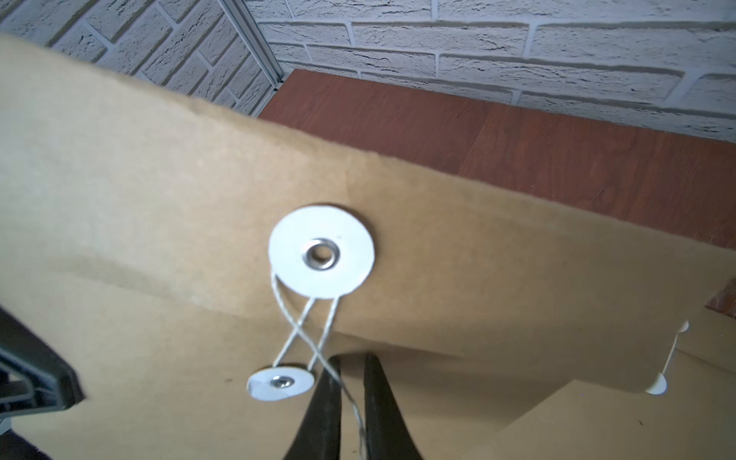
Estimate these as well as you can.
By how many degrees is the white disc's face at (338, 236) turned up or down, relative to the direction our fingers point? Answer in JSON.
{"direction": "none", "degrees": 0}
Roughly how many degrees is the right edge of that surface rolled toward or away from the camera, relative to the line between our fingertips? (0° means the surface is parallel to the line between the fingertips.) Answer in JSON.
{"direction": "away", "degrees": 1}
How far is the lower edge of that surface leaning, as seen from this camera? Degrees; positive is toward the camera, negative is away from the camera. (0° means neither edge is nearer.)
-29
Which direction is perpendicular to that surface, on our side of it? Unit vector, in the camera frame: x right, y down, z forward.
(0.04, 0.47, -0.88)
